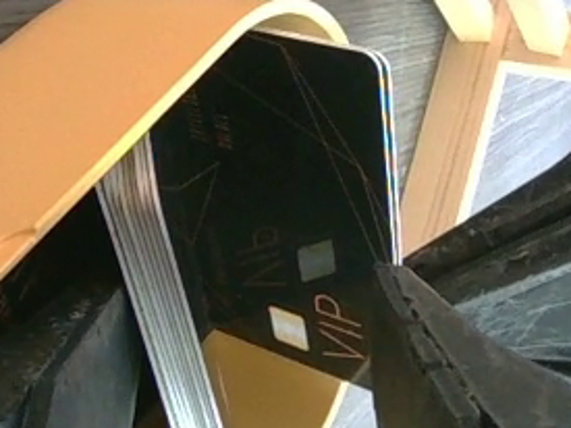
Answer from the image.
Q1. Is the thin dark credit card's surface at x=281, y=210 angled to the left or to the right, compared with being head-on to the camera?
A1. left

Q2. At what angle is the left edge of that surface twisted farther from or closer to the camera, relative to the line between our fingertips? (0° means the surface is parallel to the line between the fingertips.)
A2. 27 deg farther

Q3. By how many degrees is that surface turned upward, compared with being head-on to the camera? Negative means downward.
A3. -33

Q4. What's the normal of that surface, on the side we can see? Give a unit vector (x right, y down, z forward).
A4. x=-0.44, y=0.49, z=-0.75

